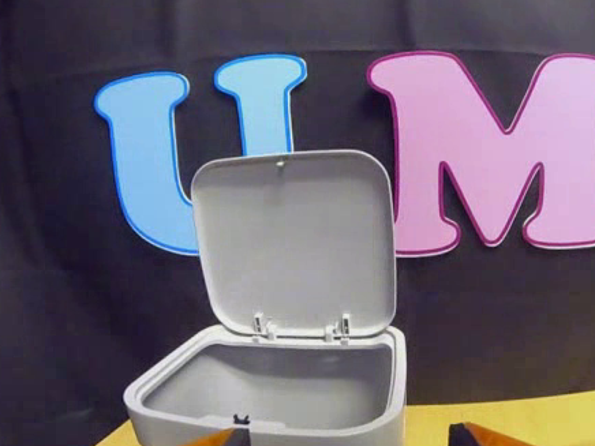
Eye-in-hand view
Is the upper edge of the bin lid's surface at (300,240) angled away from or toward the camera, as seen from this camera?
Toward
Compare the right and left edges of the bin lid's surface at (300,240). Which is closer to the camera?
Right
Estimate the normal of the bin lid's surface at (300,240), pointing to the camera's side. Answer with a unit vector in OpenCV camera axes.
(-0.22, 0.24, -0.94)
